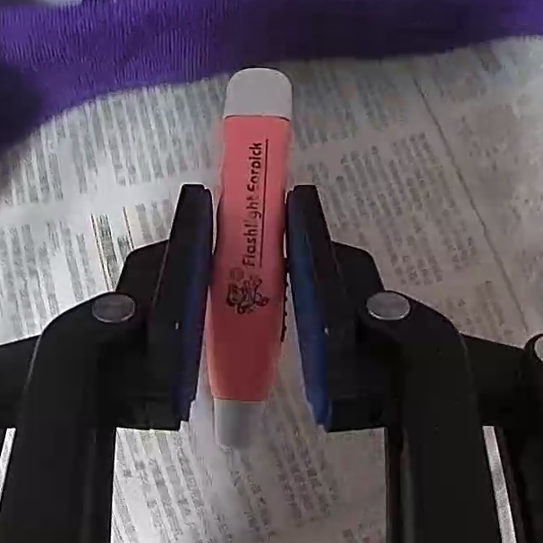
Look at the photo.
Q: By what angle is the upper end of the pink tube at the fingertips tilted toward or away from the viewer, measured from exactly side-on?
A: 8 degrees away from the viewer.
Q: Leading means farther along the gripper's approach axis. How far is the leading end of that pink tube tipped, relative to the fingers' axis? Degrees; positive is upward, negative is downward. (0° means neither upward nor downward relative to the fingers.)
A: 47
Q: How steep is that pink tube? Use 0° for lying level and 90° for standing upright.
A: 5 degrees.
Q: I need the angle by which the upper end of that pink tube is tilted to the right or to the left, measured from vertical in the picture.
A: 4 degrees to the right.
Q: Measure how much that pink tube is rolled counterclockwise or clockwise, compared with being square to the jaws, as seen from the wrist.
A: 5 degrees clockwise.
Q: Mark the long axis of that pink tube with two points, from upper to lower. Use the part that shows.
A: (260, 68) and (236, 447)
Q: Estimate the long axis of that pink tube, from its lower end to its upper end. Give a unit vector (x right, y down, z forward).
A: (0.05, -0.99, 0.10)
